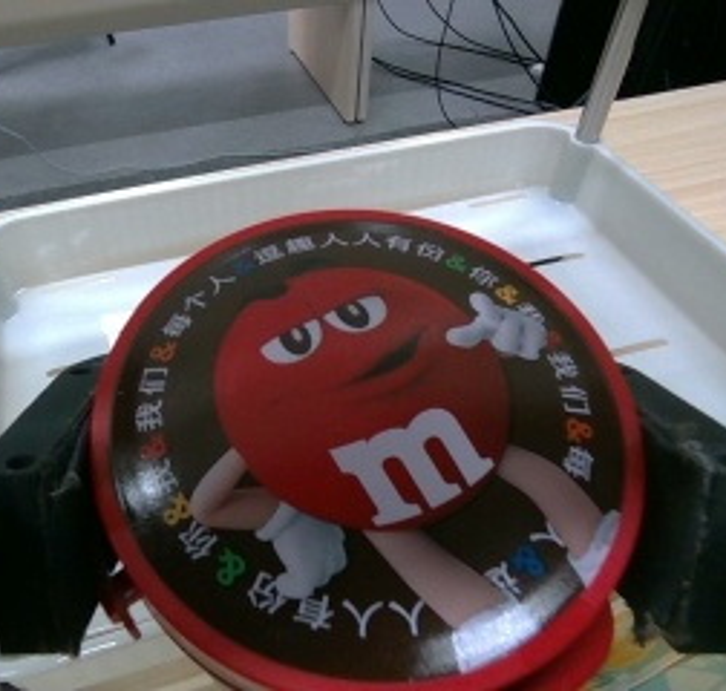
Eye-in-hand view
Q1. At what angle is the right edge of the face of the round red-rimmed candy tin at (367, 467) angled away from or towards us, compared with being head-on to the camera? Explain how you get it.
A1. Normal (right, down, forward): (0.09, -0.54, -0.83)
Result: Away by 6 degrees

